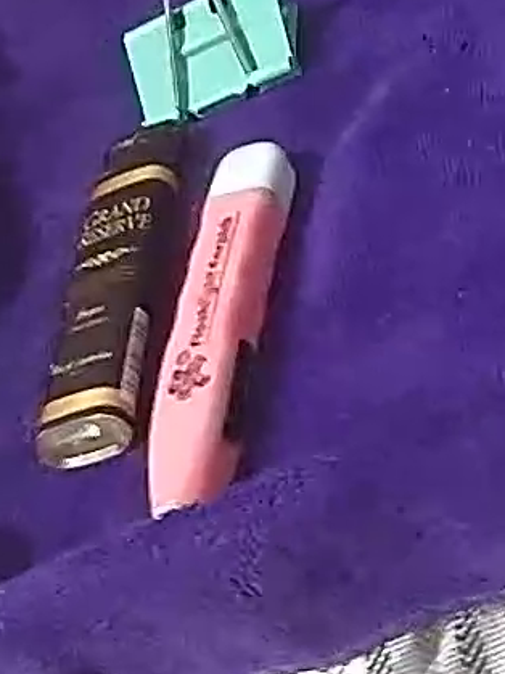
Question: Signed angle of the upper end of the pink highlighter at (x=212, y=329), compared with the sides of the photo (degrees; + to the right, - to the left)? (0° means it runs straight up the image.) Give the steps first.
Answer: Ends: upper (x=268, y=142); lower (x=174, y=520)
Result: 14

